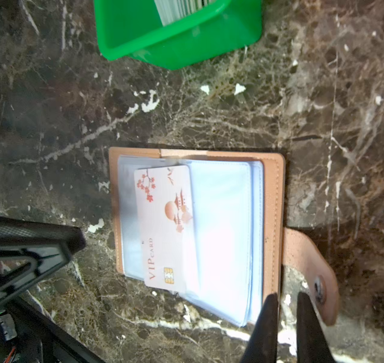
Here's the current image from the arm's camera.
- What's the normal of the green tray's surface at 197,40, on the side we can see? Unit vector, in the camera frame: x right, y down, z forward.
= [0.22, 0.96, 0.14]
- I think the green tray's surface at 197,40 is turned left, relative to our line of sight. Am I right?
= No
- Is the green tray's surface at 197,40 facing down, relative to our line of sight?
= Yes
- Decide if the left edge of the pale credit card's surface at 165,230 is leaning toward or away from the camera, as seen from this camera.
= Away from the camera
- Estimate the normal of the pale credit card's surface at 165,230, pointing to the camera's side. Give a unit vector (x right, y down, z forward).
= [-0.72, 0.05, -0.69]
